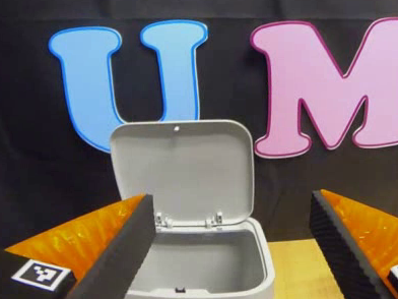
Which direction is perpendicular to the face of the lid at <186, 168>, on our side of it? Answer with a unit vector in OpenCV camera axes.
[-0.02, 0.45, -0.89]
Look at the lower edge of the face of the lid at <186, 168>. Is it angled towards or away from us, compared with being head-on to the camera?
away from us
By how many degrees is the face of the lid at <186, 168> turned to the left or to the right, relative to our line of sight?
3° to the left
